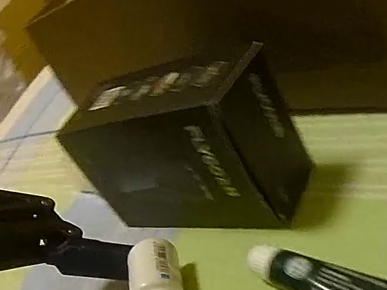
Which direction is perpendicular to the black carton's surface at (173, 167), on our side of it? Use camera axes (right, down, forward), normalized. x=-0.50, y=0.67, z=-0.55
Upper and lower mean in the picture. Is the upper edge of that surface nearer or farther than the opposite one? Nearer
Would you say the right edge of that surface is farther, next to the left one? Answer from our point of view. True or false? False
